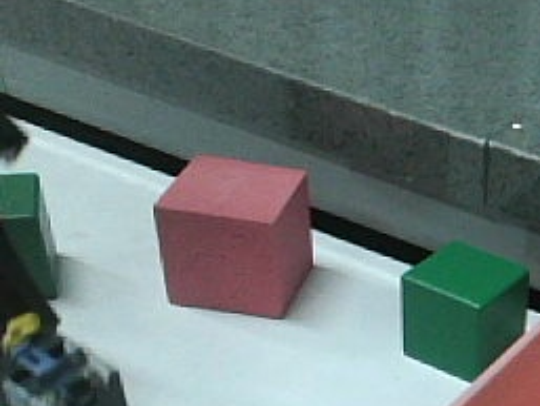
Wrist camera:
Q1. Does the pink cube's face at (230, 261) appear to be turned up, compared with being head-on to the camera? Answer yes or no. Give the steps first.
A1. Normal (right, down, forward): (-0.31, 0.45, -0.83)
Result: no

